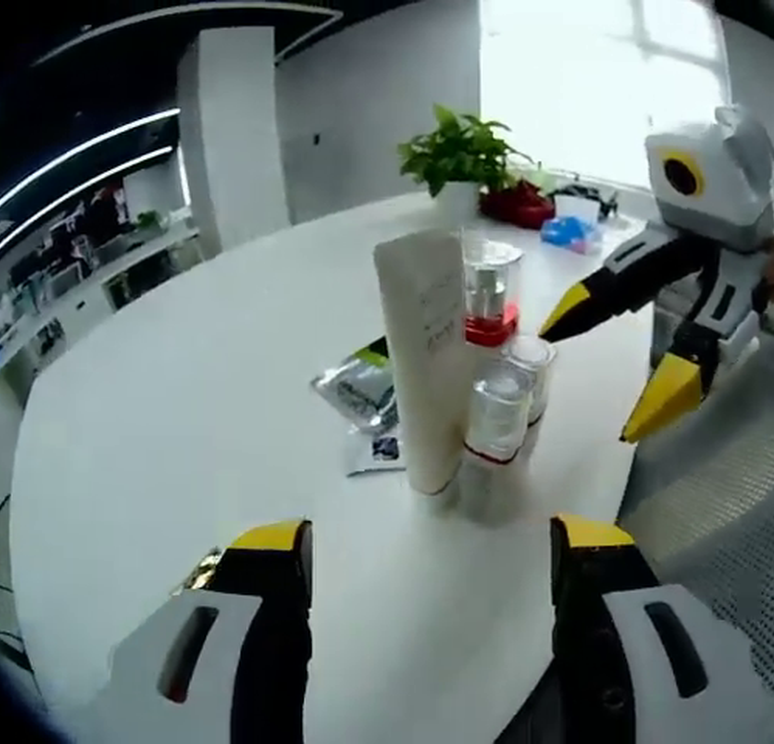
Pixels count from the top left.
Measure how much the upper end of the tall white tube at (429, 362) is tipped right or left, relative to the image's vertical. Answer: Left by 4 degrees.
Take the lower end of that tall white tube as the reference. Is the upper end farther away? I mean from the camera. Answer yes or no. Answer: No.
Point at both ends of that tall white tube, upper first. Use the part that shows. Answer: (419, 232) and (438, 493)
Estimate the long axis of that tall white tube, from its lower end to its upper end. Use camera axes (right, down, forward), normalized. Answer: x=-0.13, y=-0.82, z=-0.56
